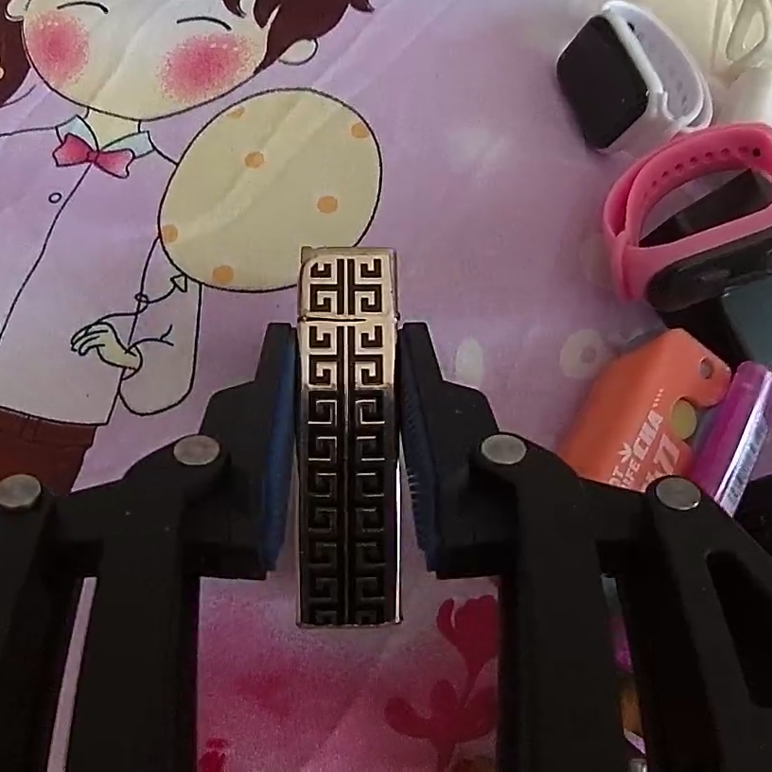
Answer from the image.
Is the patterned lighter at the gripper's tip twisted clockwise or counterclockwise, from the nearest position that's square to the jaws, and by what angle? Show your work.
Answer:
Ends: upper [343, 248]; lower [353, 626]
Axis, lower to upper (right, down, forward): [-0.04, -0.99, 0.11]
Fingers: [-0.08, -0.56, 0.82]
Result: counterclockwise by 2°
